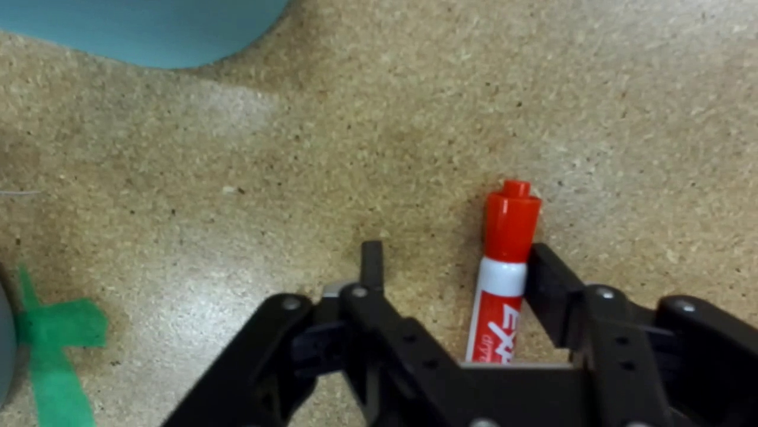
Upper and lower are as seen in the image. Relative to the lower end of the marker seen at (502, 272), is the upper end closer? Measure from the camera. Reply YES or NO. YES
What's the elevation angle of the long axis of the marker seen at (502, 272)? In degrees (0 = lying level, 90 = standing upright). 3°
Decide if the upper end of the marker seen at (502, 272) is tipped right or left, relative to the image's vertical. right
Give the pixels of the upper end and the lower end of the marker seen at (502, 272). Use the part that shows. (519, 180) and (484, 366)
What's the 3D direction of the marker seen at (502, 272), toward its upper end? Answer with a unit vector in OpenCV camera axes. x=0.13, y=-0.98, z=-0.16
